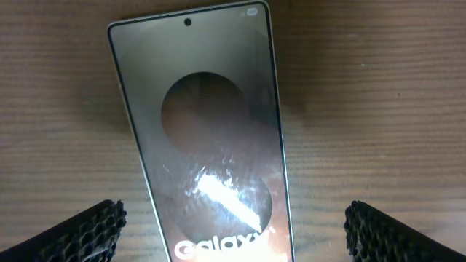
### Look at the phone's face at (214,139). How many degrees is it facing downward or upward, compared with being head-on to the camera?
Down by 17 degrees.

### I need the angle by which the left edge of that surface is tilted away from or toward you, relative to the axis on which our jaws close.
Toward by 4 degrees.

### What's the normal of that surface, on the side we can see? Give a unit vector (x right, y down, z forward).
(0.06, 0.26, -0.96)

